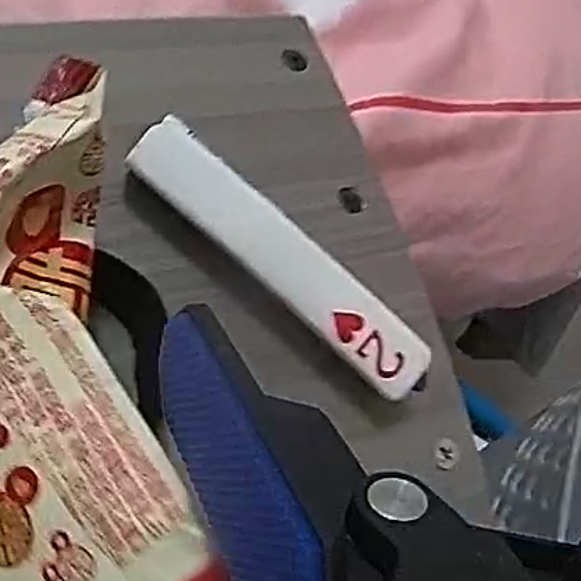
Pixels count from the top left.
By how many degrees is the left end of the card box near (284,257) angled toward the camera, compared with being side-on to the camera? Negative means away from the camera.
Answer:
7
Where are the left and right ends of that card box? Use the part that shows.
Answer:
(143,135) and (420,383)
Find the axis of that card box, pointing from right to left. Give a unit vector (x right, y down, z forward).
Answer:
x=-0.74, y=-0.65, z=-0.15
